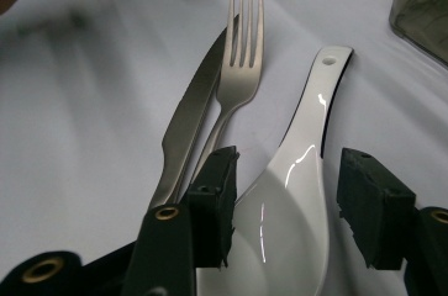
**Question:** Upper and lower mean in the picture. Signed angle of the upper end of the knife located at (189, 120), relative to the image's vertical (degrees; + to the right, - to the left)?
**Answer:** 20

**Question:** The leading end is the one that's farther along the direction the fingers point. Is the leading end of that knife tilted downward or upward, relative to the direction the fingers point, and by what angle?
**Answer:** Upward by 47°.

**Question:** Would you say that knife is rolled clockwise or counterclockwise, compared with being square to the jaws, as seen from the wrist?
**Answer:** Clockwise.

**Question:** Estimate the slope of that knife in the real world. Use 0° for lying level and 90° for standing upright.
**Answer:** 1°.

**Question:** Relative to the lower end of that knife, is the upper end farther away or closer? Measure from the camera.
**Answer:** Farther away.

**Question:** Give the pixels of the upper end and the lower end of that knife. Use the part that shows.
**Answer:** (223, 29) and (156, 210)

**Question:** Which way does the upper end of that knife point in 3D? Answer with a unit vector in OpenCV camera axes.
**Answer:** [0.26, -0.89, 0.38]

